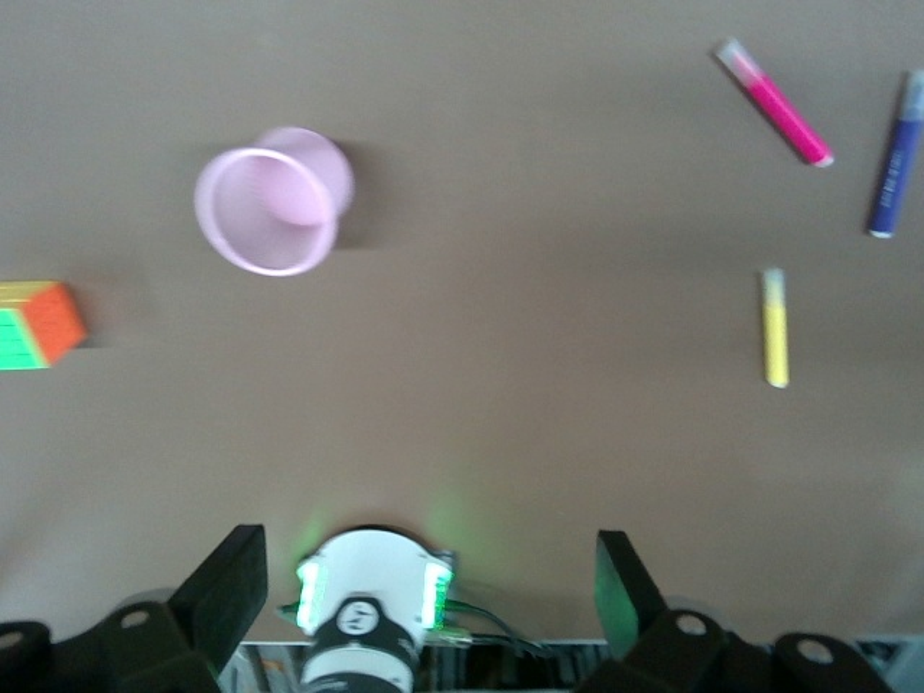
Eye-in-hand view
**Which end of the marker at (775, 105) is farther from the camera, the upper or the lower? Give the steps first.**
Ends: lower (828, 166); upper (723, 45)
Axis, upper to lower (right, down, forward): [0.77, 0.56, 0.29]
Result: lower

